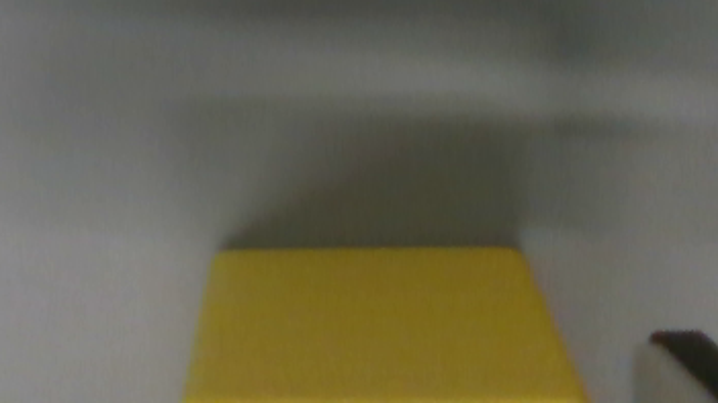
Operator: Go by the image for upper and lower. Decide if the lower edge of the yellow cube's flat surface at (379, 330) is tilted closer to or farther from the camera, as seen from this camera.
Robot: closer to the camera
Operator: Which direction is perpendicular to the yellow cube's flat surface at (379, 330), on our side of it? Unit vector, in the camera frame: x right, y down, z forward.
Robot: (-0.01, -0.93, -0.36)
